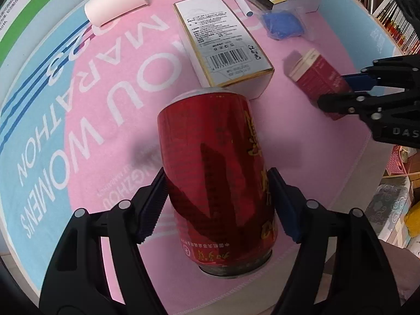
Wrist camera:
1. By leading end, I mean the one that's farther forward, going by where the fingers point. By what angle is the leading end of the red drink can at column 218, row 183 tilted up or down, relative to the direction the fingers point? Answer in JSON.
{"direction": "up", "degrees": 62}
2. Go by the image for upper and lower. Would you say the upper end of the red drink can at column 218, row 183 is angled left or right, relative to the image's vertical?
Left
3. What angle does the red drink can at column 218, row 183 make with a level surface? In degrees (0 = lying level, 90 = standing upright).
0°
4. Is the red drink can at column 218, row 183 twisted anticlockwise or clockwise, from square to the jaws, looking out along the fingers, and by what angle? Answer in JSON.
{"direction": "anticlockwise", "degrees": 16}
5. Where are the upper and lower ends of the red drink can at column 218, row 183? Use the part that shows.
column 196, row 89 and column 242, row 274
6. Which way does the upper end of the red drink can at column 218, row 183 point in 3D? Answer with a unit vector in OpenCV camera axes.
(-0.23, -0.97, 0.07)
